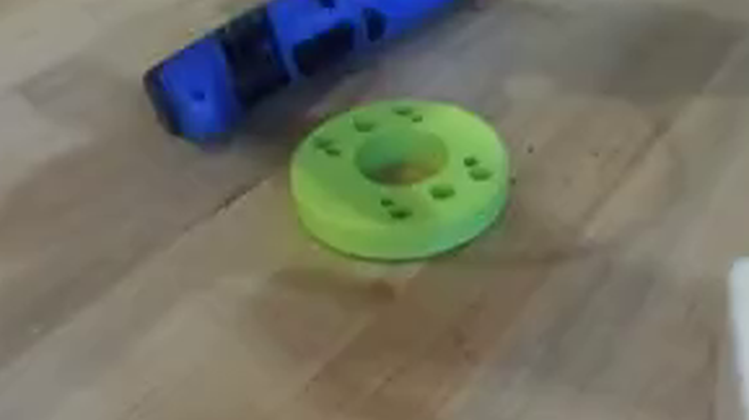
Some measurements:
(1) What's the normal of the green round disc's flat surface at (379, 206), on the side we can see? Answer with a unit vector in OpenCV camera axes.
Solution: (-0.09, -0.74, -0.67)
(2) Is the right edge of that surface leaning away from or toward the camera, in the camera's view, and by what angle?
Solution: 8 degrees toward the camera
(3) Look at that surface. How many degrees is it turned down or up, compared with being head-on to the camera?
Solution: 48 degrees up
